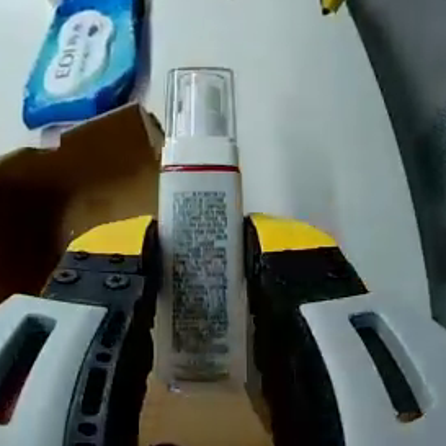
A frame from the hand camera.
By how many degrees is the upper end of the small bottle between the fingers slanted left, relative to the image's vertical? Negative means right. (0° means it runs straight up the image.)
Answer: 1
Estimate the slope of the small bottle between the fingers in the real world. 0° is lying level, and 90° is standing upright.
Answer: 1°.
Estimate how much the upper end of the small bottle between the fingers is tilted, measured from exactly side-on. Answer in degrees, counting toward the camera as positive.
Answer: -14
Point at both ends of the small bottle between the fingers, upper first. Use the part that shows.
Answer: column 198, row 69 and column 203, row 388
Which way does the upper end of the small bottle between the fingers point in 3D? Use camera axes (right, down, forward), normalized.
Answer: (-0.04, -0.98, 0.21)
